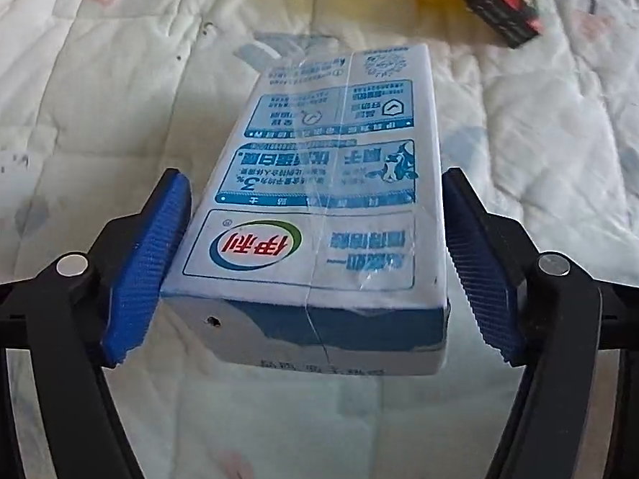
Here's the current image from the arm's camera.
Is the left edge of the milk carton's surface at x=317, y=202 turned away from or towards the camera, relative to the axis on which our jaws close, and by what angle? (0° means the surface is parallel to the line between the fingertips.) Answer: 10 degrees away
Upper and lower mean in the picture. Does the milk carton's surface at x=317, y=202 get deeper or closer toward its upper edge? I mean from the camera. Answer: deeper
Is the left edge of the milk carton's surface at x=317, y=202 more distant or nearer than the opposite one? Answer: more distant
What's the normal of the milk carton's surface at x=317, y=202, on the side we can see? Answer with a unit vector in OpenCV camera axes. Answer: [-0.16, -0.60, -0.79]
